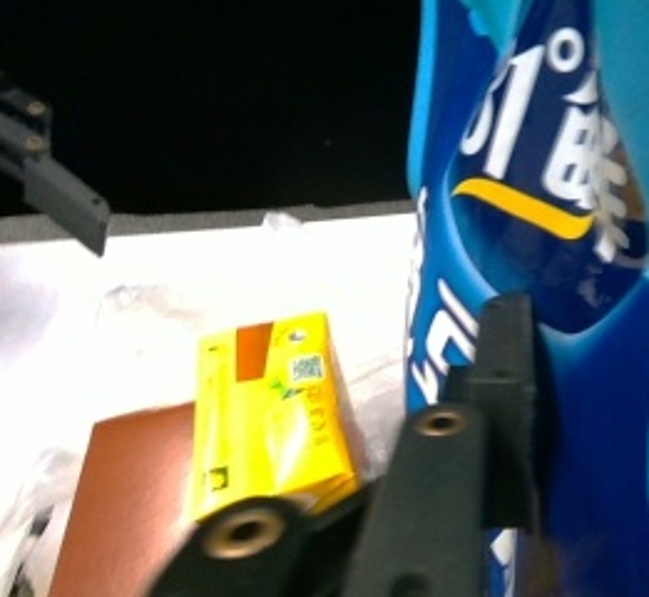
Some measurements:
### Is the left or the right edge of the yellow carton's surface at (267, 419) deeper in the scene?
The left edge.

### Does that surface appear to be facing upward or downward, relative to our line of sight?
Upward.

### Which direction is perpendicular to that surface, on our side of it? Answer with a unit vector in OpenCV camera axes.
[-0.20, -0.68, -0.71]

